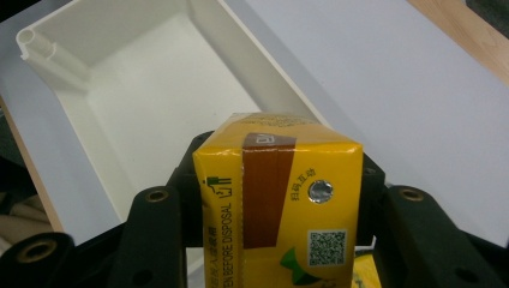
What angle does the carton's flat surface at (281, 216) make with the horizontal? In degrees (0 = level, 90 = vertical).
27°
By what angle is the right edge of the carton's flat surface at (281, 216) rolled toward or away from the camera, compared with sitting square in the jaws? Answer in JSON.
{"direction": "toward", "degrees": 1}
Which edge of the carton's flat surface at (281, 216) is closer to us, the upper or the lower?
upper
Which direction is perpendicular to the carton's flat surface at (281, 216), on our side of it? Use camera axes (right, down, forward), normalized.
(-0.01, 0.19, -0.98)
